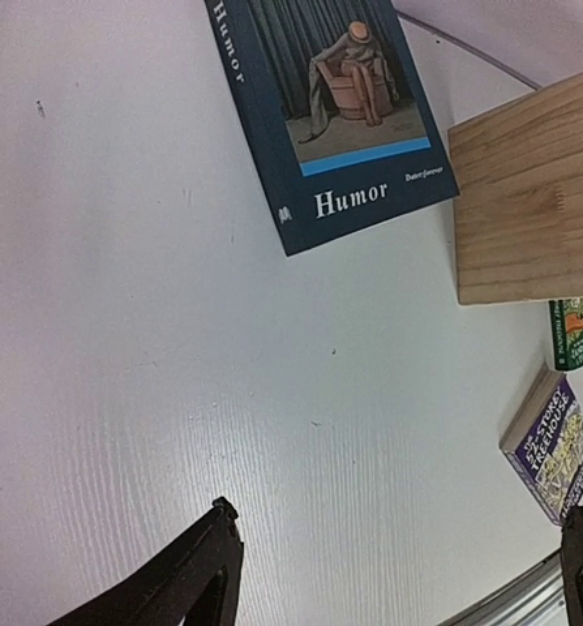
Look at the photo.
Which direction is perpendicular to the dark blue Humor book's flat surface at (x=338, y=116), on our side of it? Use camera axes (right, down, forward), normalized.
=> x=0.40, y=-0.02, z=-0.91
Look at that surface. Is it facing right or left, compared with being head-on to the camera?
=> right
